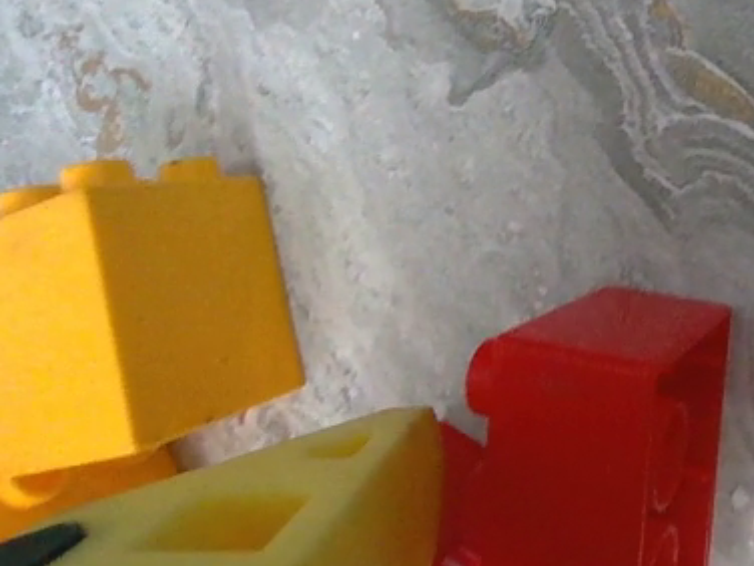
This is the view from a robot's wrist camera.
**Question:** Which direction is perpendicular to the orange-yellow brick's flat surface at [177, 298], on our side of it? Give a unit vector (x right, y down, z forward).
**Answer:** [0.72, -0.17, -0.68]

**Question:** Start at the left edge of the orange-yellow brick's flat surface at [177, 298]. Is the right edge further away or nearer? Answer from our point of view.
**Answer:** further away

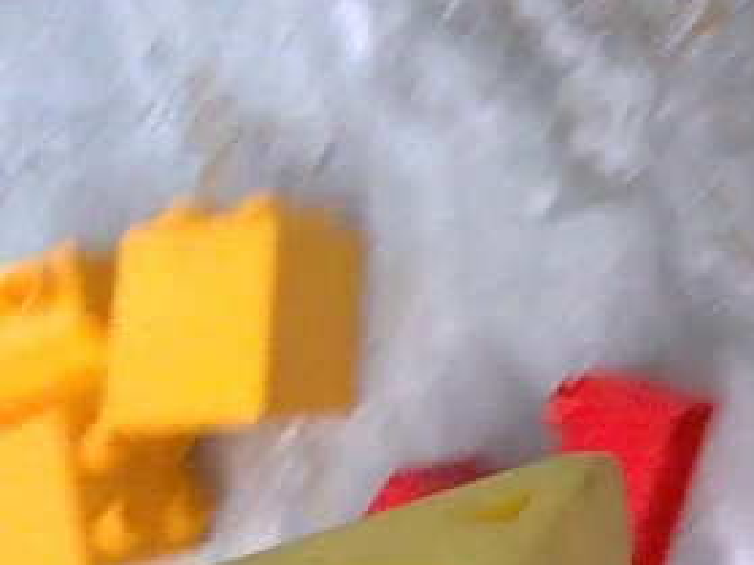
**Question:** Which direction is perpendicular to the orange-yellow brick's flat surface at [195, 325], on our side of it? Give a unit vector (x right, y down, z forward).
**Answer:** [-0.47, -0.10, -0.88]

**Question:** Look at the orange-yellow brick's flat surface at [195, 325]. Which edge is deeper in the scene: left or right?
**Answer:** the left edge

